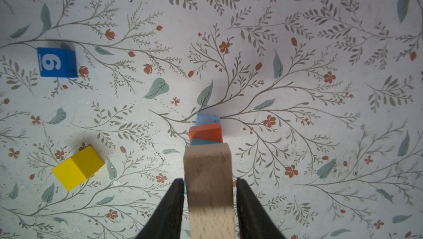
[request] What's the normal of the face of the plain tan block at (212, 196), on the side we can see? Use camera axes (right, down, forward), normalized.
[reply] [0.02, 0.25, -0.97]
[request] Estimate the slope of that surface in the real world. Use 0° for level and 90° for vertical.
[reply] 1 degree
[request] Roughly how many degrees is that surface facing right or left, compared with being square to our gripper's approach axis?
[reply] 0 degrees
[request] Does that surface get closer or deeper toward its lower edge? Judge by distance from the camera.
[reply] deeper
